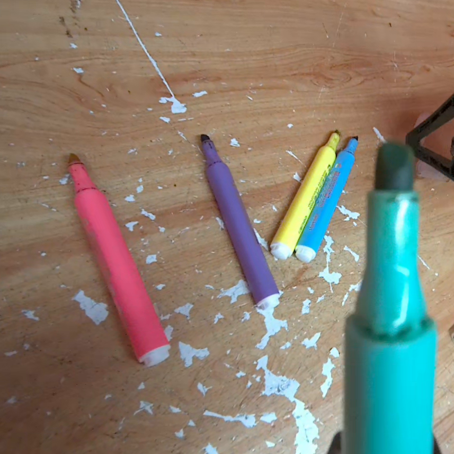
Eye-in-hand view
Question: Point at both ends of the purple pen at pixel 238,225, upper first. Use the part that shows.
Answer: 203,133 and 271,308

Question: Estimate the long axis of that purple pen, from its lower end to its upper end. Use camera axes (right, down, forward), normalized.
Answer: (-0.33, -0.88, 0.34)

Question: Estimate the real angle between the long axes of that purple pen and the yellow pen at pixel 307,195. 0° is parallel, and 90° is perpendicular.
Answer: 48 deg

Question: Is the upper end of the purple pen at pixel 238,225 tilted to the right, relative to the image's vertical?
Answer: no

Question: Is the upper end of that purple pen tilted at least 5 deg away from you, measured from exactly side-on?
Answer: yes

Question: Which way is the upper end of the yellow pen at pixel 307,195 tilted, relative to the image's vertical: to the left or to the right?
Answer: right

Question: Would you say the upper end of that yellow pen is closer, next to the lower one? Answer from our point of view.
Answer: no

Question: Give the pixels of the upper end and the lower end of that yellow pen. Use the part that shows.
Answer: 337,131 and 276,258

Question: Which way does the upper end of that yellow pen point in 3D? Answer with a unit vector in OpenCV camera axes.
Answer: (0.47, -0.79, 0.41)

